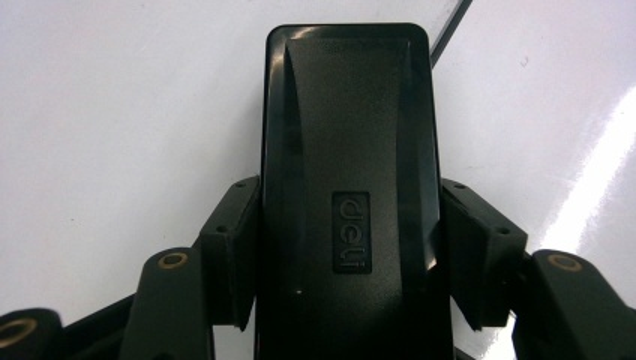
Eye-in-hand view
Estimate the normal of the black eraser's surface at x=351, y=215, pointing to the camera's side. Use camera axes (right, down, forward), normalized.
x=-0.02, y=-0.24, z=-0.97
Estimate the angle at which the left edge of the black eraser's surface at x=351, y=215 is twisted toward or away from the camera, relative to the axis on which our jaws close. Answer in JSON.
{"direction": "away", "degrees": 1}
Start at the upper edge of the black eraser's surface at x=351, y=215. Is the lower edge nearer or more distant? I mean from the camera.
Nearer
